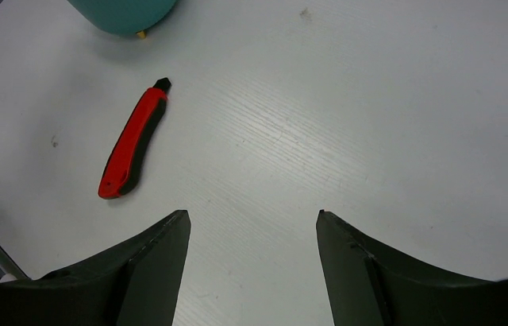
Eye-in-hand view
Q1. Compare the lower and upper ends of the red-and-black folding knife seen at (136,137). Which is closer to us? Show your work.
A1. Ends: lower (108,200); upper (164,76)
Axis, upper to lower (right, down, forward): (-0.33, 0.91, -0.26)
Result: The lower end.

